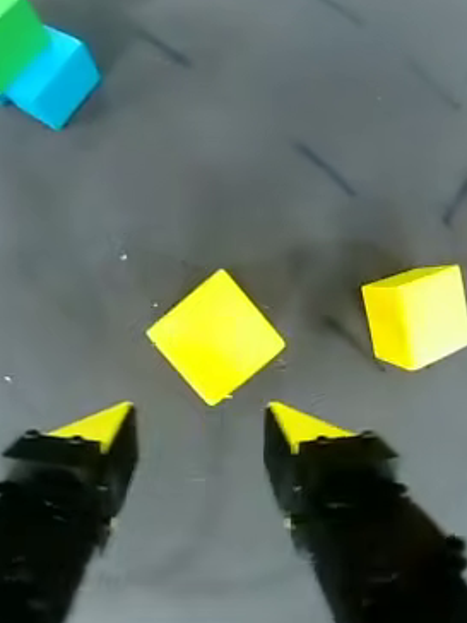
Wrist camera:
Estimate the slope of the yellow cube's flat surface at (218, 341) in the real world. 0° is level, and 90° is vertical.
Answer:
1°.
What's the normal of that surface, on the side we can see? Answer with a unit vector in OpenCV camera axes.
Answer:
x=0.09, y=0.07, z=-0.99
